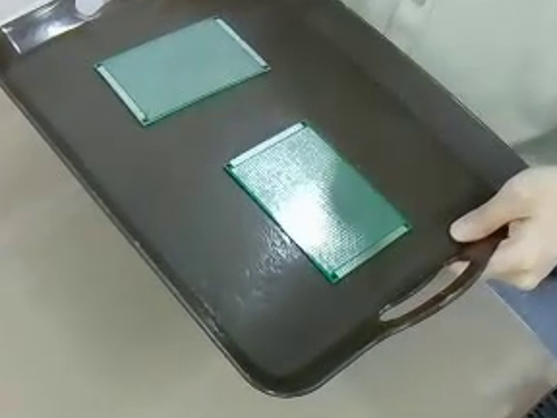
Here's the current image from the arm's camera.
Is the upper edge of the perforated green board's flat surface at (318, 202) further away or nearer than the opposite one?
further away

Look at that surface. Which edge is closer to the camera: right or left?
left

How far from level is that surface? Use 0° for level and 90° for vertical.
7°

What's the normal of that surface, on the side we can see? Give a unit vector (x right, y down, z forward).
x=0.13, y=-0.57, z=-0.81

